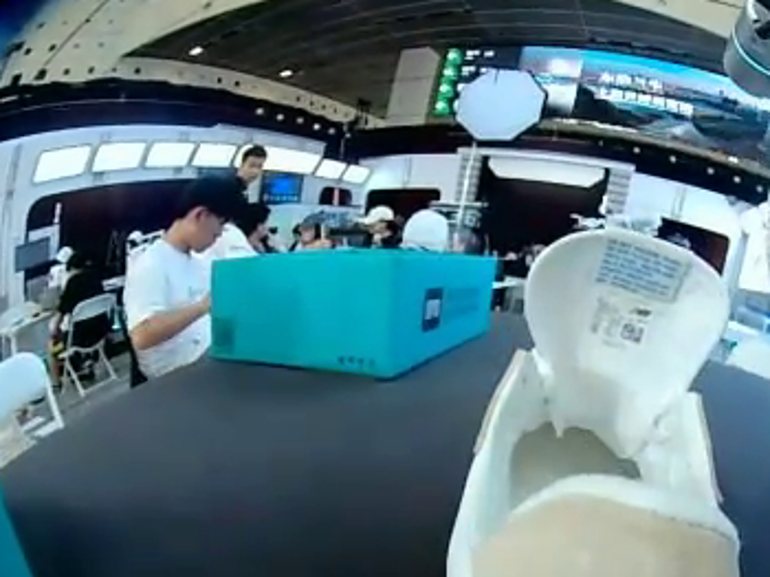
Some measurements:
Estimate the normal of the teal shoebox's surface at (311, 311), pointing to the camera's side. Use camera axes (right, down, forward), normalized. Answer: (-0.49, 0.08, -0.87)
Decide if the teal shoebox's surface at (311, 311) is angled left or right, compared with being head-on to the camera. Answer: left
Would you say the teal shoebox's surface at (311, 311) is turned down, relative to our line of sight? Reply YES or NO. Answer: YES
